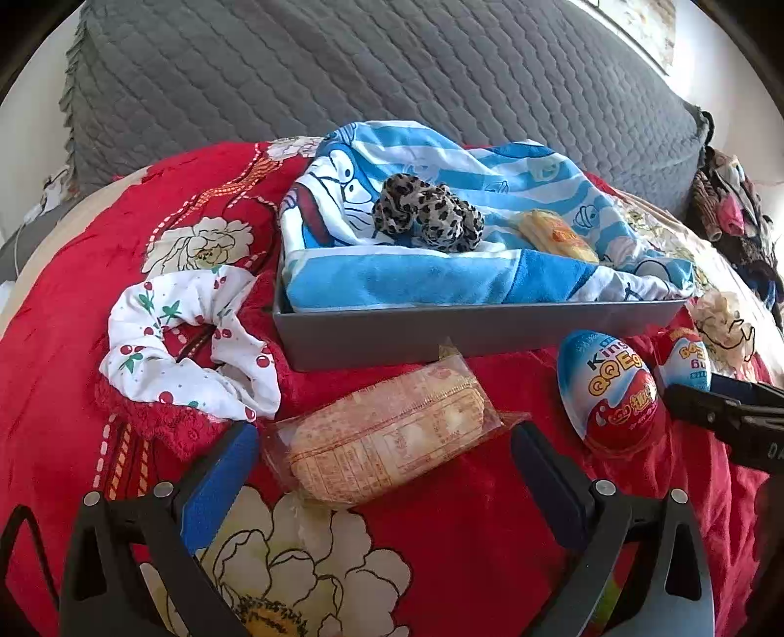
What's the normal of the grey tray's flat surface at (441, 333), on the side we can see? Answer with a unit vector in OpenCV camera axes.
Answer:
[0.15, 0.69, -0.70]
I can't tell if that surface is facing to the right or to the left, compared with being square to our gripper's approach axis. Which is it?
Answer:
To the right
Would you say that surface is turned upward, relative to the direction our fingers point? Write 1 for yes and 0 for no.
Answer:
0
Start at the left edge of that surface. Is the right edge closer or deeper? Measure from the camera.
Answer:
Deeper
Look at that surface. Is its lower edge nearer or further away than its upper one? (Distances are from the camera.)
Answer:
Further away
